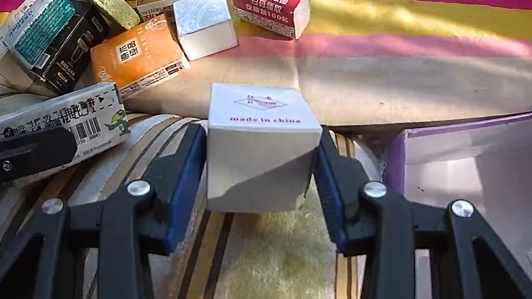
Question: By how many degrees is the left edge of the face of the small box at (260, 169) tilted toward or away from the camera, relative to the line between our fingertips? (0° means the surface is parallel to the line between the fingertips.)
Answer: Toward the camera by 5°.

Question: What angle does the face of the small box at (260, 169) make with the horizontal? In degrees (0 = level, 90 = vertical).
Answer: 53°.

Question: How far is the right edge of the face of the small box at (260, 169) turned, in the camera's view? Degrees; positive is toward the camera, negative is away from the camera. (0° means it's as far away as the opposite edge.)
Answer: -7

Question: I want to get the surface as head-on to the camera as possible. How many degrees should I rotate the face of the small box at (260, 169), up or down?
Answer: Turn it up by 39°.

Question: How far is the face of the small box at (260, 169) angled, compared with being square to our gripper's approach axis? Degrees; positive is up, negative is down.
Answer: -2

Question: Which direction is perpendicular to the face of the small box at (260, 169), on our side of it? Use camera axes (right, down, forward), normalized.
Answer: (0.11, 0.57, -0.81)

